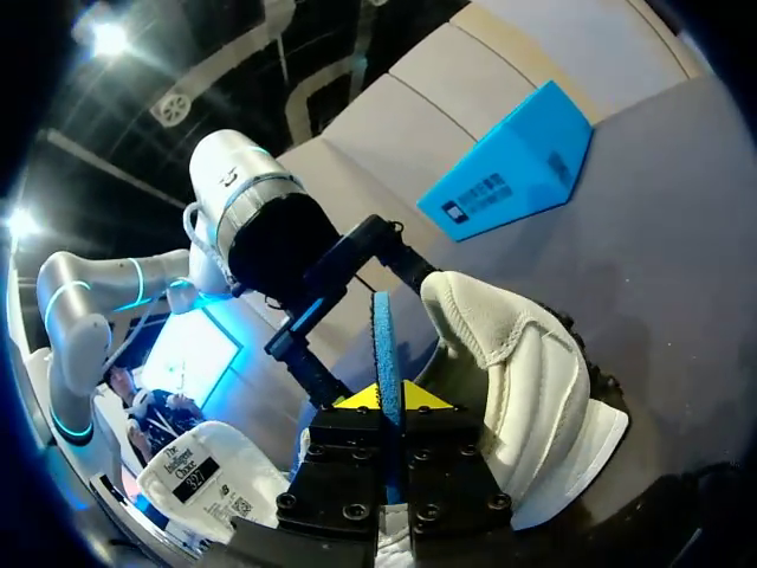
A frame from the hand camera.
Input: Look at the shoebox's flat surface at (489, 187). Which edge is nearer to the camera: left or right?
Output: right
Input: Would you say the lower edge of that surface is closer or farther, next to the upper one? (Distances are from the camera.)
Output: farther
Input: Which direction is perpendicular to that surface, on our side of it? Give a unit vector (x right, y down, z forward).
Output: [-0.65, 0.75, -0.14]
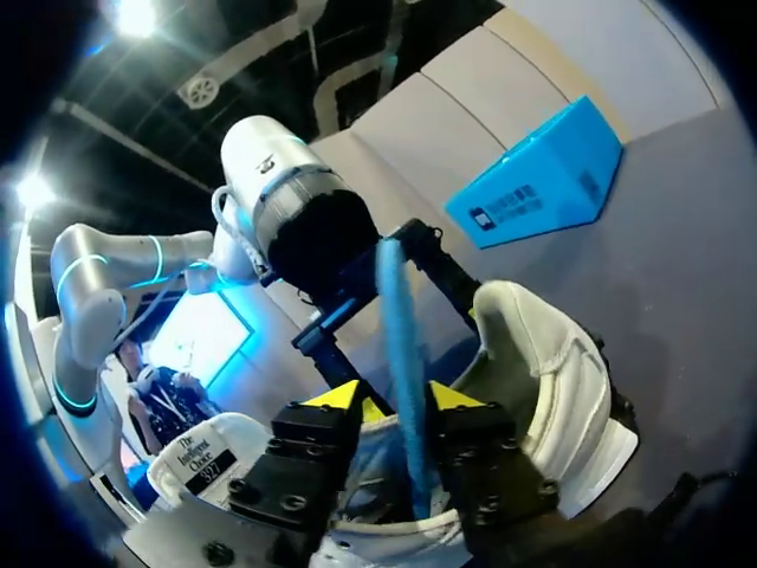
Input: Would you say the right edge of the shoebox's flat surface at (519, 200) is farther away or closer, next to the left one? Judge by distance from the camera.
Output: closer
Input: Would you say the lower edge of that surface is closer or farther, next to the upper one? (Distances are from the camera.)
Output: farther
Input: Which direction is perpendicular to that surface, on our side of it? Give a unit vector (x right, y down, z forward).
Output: [-0.72, 0.69, -0.09]
